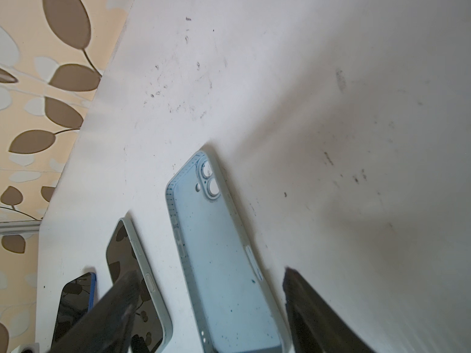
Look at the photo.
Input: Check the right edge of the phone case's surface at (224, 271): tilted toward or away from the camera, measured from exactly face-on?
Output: toward
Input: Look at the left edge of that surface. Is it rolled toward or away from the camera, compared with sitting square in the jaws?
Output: away
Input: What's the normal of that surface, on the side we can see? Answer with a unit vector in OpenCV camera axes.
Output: [-0.59, -0.10, -0.80]
